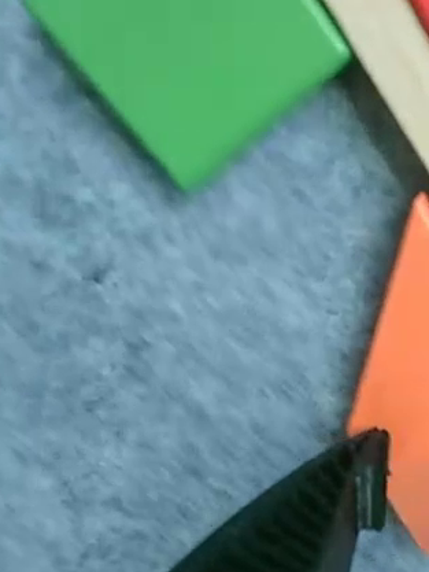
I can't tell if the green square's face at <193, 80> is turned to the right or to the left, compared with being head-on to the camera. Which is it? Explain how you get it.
Normal (right, down, forward): (-0.30, 0.34, -0.89)
Result: Left.
